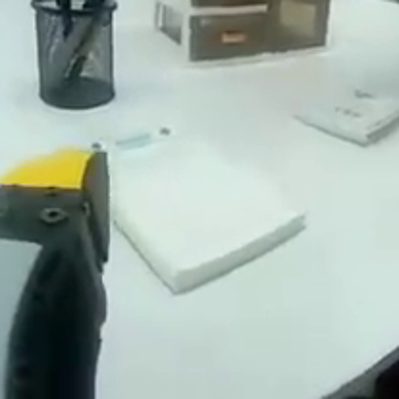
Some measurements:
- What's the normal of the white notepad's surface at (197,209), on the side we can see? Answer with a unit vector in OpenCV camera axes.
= [-0.01, -0.78, -0.62]
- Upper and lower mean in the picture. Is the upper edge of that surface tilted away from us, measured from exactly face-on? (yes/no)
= Yes
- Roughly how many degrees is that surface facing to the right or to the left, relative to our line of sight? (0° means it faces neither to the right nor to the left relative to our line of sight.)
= Left by 1 degree
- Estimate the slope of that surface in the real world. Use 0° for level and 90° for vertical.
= 1 degree
